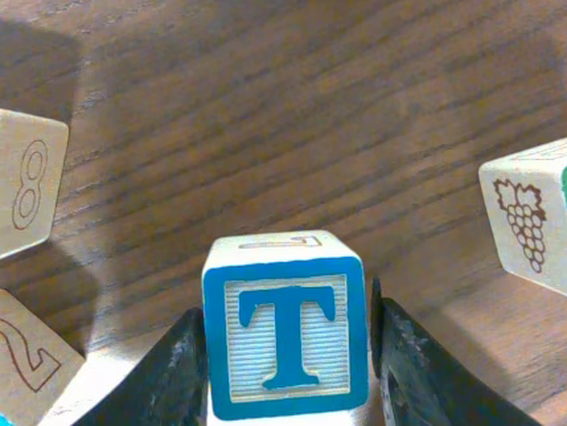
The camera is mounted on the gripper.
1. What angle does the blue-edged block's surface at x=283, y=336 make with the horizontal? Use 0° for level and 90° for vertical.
3°.
